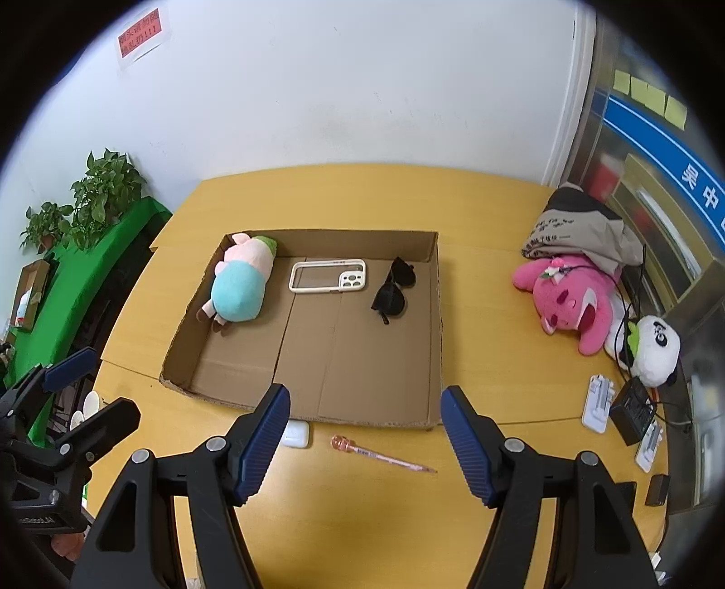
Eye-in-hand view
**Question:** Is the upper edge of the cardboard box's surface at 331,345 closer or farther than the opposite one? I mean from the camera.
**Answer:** Farther.

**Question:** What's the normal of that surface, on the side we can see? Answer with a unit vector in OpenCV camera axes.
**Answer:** x=-0.05, y=-0.60, z=-0.80

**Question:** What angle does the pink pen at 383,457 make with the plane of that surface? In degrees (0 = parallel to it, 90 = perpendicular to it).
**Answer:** 1°.

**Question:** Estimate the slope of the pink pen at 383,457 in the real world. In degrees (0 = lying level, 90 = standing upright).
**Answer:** 0°.

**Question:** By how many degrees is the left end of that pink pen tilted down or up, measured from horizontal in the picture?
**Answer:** 17° up.

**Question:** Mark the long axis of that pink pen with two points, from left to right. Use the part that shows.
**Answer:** 331,440 and 435,472

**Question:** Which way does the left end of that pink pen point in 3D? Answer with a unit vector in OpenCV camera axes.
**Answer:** x=-0.94, y=-0.23, z=0.25

